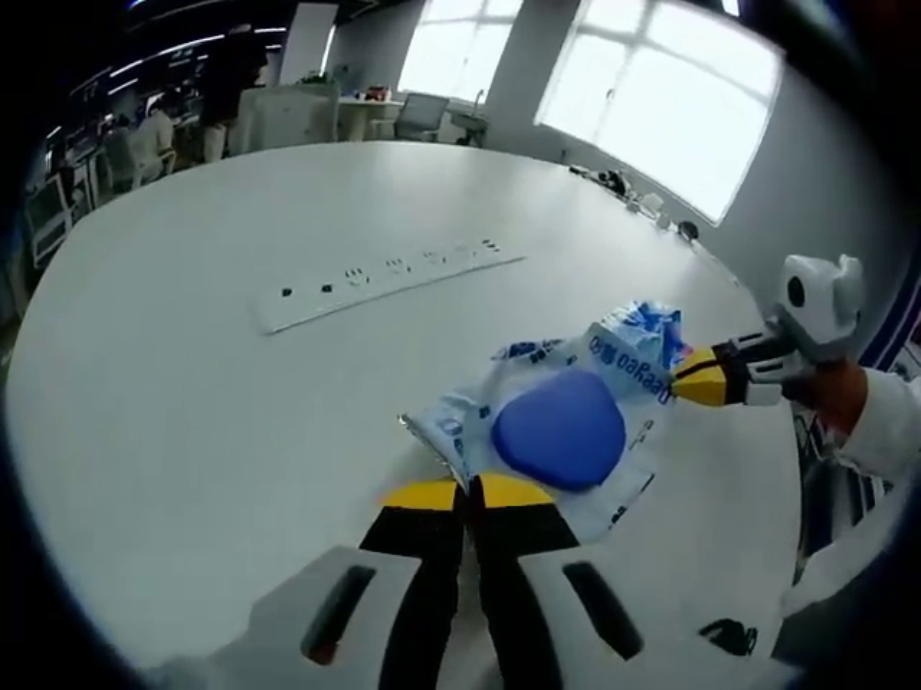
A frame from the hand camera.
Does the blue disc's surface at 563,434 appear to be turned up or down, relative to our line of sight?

up

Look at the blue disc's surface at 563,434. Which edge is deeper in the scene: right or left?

right

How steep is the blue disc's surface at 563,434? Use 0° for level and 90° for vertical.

6 degrees

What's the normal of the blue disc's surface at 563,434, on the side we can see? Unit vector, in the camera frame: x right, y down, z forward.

(0.34, -0.69, -0.64)

